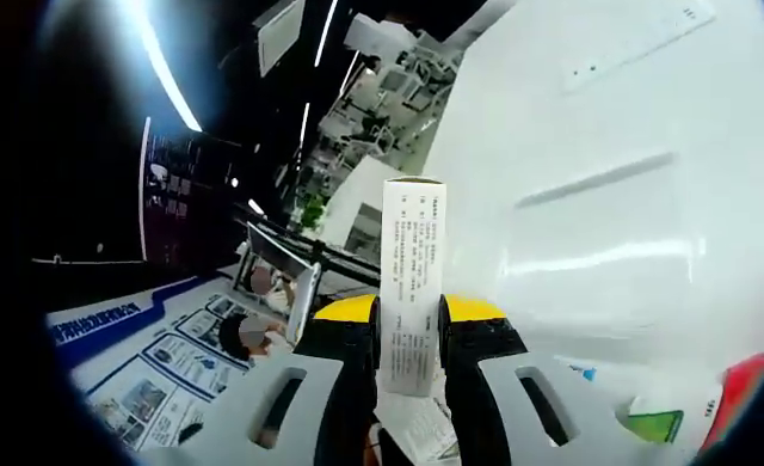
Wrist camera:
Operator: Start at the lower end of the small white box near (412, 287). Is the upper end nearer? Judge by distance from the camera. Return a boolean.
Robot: True
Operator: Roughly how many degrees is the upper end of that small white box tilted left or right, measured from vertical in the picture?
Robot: Right by 2°
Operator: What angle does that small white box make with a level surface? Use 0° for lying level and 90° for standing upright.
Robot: 22°
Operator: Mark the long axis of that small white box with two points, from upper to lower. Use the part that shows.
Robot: (416, 177) and (407, 395)
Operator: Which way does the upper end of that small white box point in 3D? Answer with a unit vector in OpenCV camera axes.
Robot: [0.04, -1.00, -0.07]
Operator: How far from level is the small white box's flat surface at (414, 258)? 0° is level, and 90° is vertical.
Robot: 64°
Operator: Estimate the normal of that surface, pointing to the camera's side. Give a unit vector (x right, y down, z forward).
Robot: [-0.19, 0.04, -0.98]
